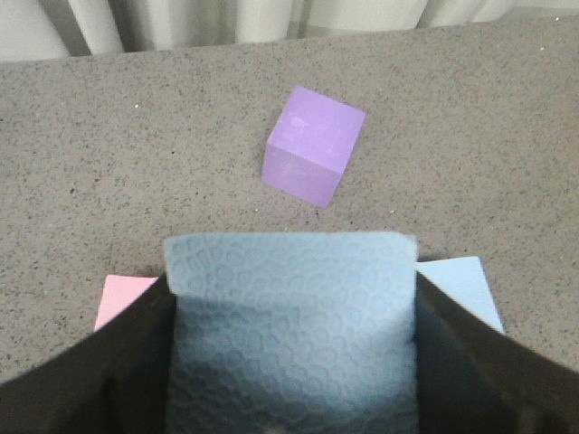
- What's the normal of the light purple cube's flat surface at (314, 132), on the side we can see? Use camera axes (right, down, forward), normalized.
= [0.15, -0.39, -0.91]
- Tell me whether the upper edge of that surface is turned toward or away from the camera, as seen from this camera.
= Away.
